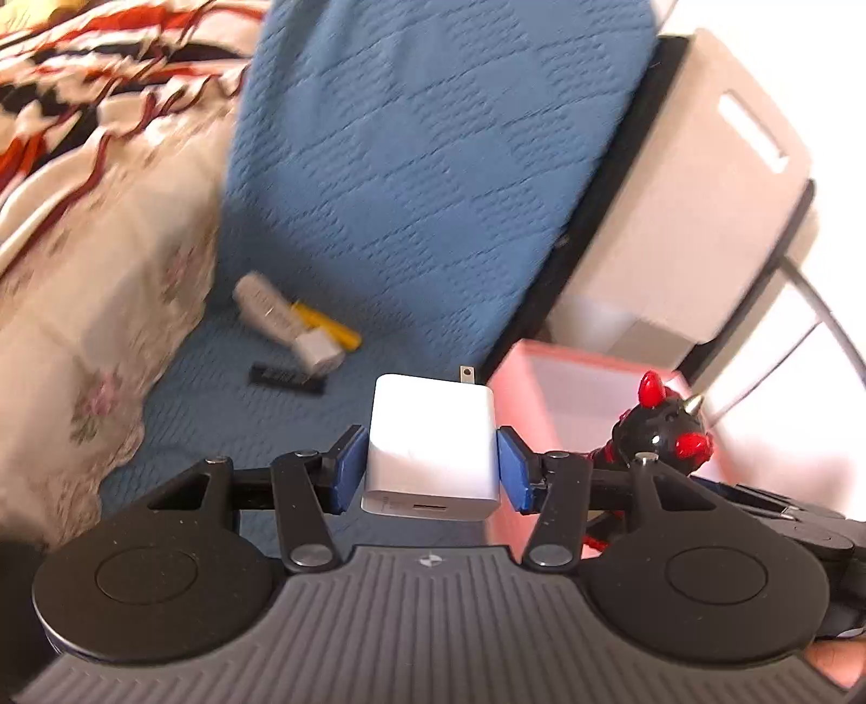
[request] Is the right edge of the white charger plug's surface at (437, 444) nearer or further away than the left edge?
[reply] Further away
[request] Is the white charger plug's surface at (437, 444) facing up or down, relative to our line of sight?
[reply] Up
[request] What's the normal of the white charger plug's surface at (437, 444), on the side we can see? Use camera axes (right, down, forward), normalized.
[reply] x=0.15, y=-0.63, z=-0.76
